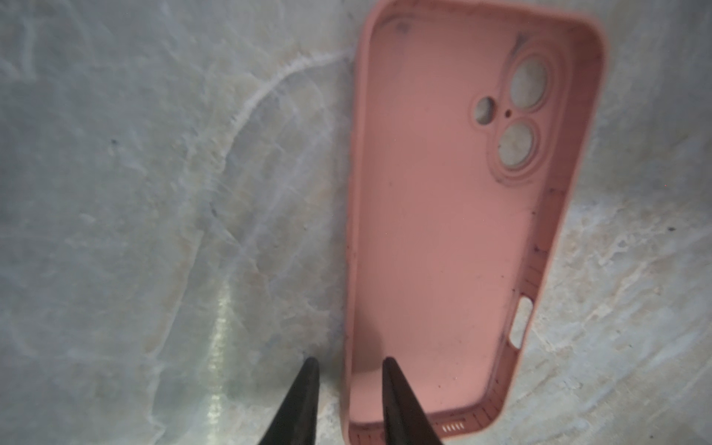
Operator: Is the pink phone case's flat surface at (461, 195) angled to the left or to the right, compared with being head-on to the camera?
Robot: Right
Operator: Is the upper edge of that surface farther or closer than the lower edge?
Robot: Closer
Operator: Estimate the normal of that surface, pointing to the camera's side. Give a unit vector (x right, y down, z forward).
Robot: [0.21, 0.27, -0.94]
